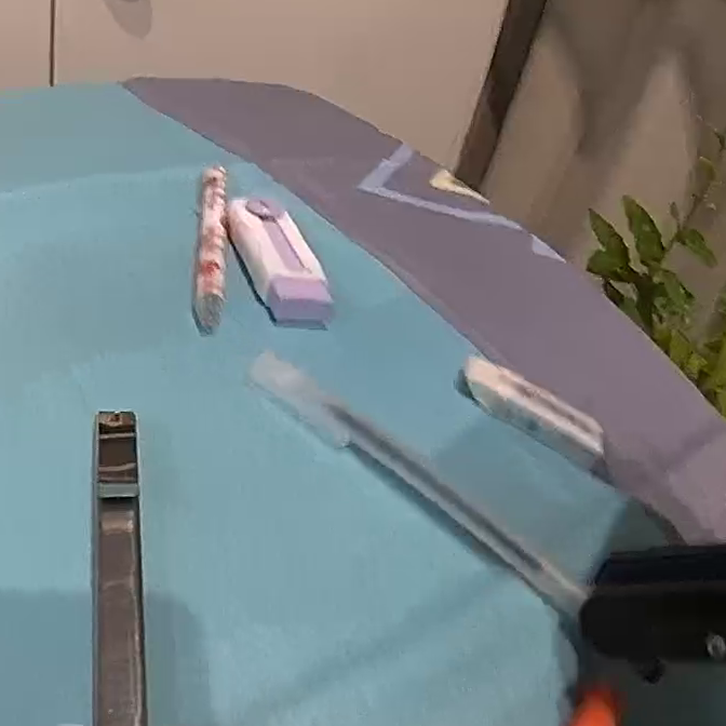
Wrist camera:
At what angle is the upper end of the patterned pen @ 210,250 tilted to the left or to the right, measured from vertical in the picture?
2° right
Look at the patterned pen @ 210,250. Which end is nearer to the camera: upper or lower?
lower
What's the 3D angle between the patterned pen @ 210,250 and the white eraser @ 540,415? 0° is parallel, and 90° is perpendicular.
63°
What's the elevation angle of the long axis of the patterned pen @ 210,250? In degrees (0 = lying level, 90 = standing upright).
2°
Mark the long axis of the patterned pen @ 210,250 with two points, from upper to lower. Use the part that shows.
213,167 and 206,334
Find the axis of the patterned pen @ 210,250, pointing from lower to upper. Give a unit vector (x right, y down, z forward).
(-0.11, -0.64, 0.76)
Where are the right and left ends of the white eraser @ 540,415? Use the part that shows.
615,464 and 461,369
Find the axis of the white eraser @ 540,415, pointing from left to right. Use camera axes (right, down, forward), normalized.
(0.90, 0.43, -0.10)
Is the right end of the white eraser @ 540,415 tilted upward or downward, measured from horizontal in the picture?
down
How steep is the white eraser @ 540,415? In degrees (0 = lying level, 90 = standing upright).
0°
